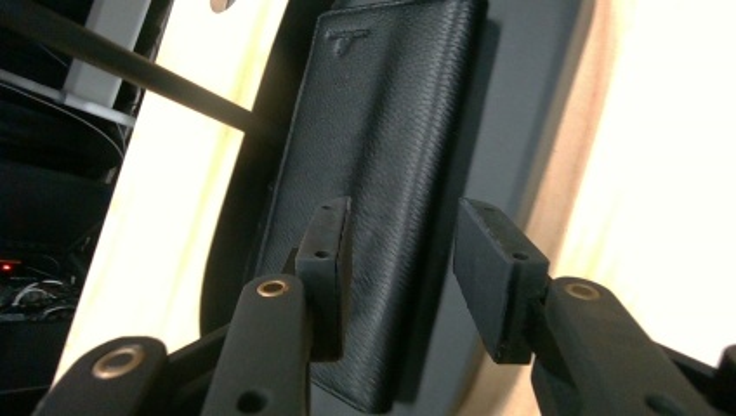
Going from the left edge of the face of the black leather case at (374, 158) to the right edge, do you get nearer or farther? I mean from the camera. nearer
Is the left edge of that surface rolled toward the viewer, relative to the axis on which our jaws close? no
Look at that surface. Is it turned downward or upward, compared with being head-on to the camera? upward
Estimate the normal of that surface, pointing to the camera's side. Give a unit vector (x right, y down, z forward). x=-0.55, y=-0.16, z=-0.82
